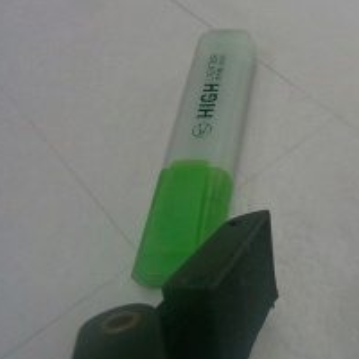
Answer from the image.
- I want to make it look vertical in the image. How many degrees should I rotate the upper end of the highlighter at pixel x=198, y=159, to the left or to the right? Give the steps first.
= Ends: upper x=236, y=27; lower x=161, y=289
Result: Turn it 16 deg left.
